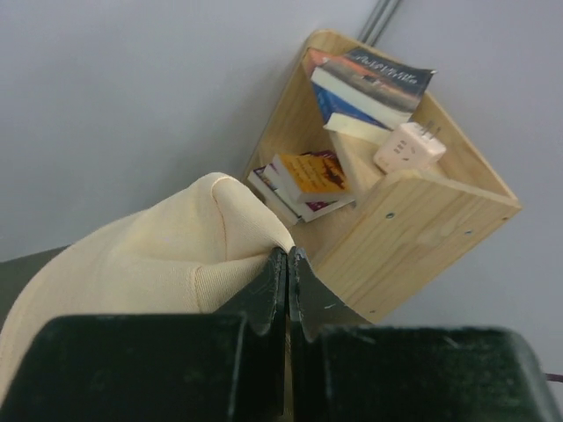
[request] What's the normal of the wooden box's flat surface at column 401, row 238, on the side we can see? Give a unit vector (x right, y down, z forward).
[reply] (0.13, 0.73, -0.67)
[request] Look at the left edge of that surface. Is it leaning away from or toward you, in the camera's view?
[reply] toward
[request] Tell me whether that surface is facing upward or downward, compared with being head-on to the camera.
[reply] down
